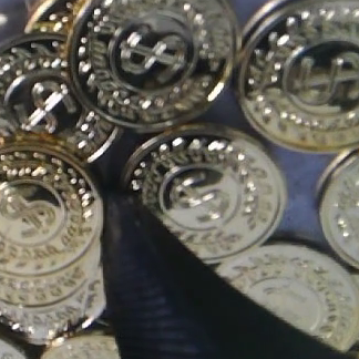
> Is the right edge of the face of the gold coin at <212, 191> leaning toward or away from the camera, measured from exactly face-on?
Away
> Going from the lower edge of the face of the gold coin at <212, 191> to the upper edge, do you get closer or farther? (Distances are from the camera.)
Closer
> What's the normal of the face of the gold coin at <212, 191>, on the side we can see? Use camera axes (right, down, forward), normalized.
x=0.17, y=0.47, z=-0.87
